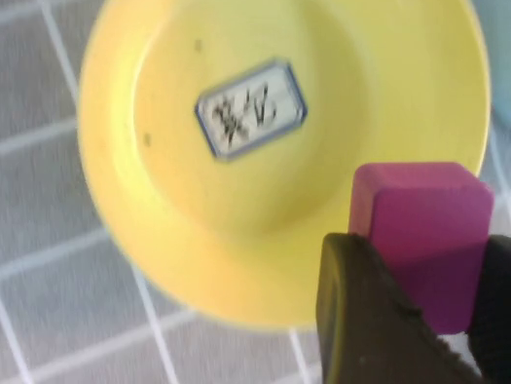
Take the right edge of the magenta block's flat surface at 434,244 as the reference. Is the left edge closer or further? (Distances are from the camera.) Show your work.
Normal (right, down, forward): x=0.08, y=0.39, z=-0.92
Result: Closer.

